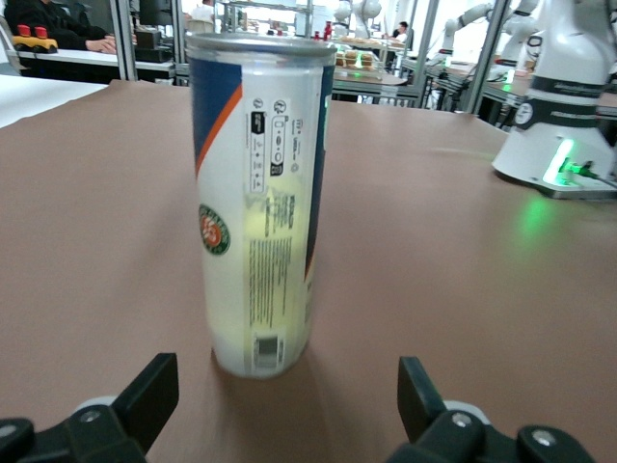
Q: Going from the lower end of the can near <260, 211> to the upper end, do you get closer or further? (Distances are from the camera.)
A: Closer.
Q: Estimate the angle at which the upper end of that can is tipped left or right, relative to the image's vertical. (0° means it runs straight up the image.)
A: 1 deg left.
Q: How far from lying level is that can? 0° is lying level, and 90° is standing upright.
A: 88 deg.
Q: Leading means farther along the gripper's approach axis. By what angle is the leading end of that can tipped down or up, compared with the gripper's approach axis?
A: 64 deg down.
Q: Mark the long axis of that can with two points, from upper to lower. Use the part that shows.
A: <258, 35> and <262, 377>
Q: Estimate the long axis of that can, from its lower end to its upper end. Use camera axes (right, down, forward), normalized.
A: x=0.06, y=-0.86, z=-0.50
